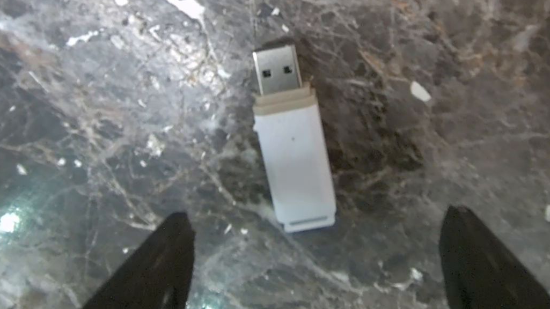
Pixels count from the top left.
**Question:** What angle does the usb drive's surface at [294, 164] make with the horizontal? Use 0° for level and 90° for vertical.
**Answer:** 2 degrees

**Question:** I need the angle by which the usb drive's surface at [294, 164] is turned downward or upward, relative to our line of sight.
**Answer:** down by 31 degrees

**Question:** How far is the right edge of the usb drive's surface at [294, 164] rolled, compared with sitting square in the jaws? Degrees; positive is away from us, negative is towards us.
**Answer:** 1

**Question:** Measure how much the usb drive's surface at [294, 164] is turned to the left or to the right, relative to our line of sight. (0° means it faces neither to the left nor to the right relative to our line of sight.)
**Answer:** left by 3 degrees

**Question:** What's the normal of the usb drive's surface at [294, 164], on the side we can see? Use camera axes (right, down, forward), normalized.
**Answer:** x=-0.10, y=0.49, z=-0.86

